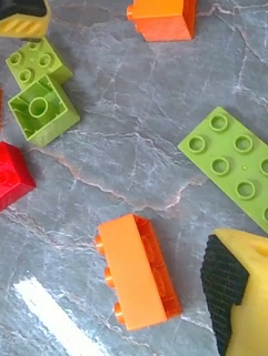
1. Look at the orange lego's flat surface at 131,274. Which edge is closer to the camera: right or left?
The right edge
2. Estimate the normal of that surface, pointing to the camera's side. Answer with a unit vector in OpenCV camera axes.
(-0.29, -0.17, -0.94)
